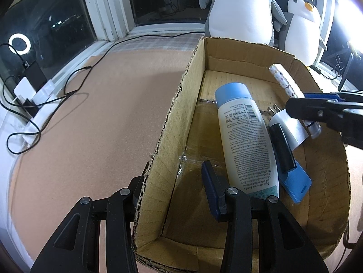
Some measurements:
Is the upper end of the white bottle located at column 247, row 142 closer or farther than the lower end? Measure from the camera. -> farther
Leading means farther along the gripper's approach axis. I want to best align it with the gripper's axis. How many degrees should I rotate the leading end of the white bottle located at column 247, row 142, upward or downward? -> turn it down by 43°
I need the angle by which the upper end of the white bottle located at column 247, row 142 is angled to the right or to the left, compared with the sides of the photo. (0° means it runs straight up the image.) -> left by 15°
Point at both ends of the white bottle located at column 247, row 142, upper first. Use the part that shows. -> column 227, row 83 and column 258, row 202
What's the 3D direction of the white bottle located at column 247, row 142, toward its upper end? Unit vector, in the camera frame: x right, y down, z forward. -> [-0.04, -0.88, 0.48]
